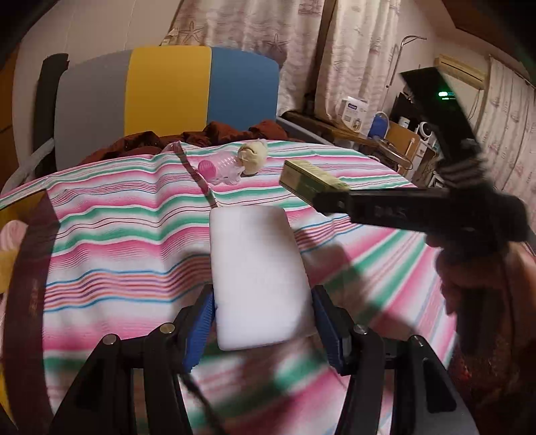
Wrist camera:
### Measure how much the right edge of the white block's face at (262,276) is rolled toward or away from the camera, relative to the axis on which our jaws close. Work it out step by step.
Normal (right, down, forward): x=0.16, y=-0.70, z=-0.70
Line between the fingertips: x=1.00, y=0.01, z=0.04
Result: away from the camera by 7°

